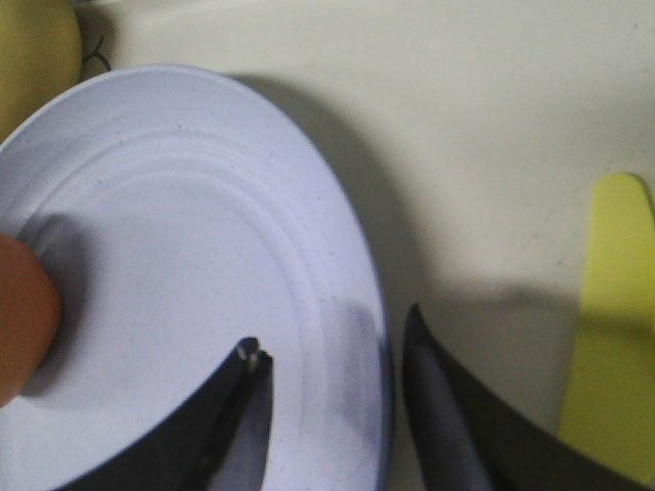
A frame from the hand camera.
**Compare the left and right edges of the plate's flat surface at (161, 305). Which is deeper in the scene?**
left

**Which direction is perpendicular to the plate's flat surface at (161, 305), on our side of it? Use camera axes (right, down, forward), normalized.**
(-0.45, -0.17, -0.87)

